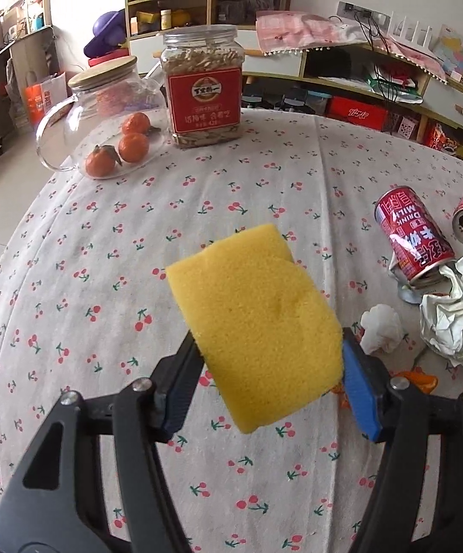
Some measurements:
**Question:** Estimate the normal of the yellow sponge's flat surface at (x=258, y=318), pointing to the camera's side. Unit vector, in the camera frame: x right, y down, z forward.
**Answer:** x=-0.05, y=-0.38, z=-0.92

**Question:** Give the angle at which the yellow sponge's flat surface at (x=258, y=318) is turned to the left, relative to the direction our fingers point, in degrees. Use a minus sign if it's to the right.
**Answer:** -5

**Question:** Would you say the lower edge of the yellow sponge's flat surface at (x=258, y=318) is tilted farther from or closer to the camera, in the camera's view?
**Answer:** closer to the camera

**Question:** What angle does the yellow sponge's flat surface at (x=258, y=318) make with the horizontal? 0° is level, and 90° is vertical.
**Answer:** 9°

